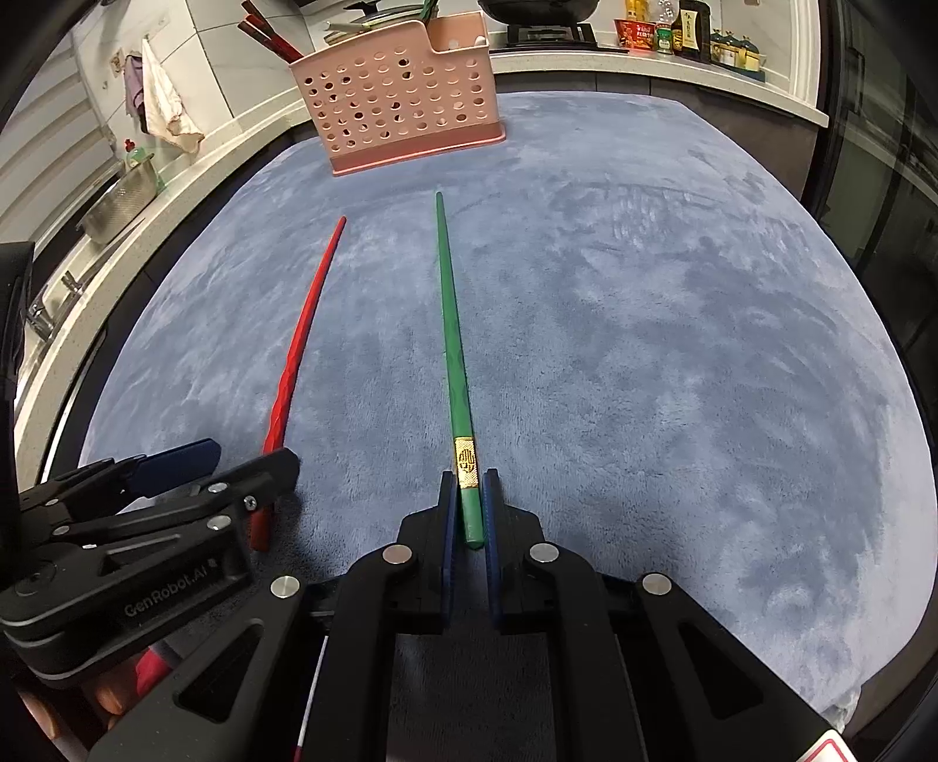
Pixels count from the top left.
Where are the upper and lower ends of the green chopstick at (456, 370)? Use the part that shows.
(438, 191) and (476, 549)
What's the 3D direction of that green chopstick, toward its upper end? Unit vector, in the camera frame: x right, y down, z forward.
x=-0.10, y=-0.81, z=0.58
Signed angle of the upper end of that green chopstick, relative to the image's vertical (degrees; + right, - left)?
-6
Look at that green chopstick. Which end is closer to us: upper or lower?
Lower.
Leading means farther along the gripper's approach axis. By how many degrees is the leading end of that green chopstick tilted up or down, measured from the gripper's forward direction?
42° up.
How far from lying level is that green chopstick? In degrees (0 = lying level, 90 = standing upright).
1°.
